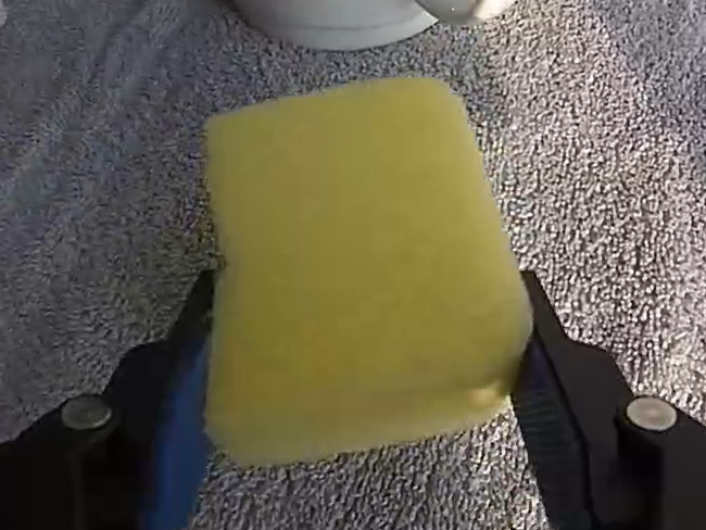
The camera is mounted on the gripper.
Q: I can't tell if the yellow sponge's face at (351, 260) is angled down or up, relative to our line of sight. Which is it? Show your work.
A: Normal (right, down, forward): (-0.06, -0.49, -0.87)
Result: up
